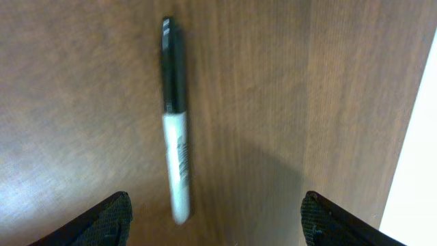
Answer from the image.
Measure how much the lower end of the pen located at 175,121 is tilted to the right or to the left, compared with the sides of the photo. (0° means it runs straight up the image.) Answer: 3° right.
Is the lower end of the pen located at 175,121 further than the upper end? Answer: Yes.
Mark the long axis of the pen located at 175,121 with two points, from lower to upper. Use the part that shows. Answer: 180,223 and 171,17
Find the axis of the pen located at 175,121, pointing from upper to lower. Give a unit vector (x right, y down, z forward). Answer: (-0.03, 0.93, 0.37)
